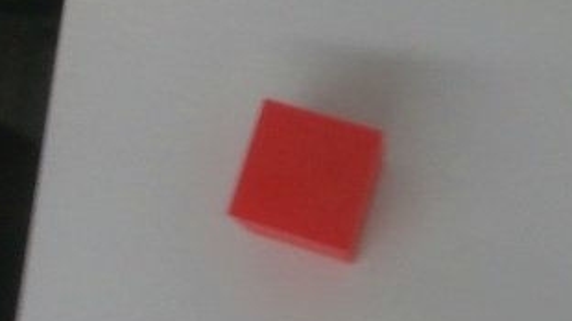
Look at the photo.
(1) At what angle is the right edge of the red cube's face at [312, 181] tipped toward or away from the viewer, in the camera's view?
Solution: 6 deg toward
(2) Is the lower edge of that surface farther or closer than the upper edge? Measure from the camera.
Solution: closer
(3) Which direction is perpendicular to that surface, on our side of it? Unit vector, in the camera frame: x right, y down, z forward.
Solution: [-0.14, -0.26, -0.96]
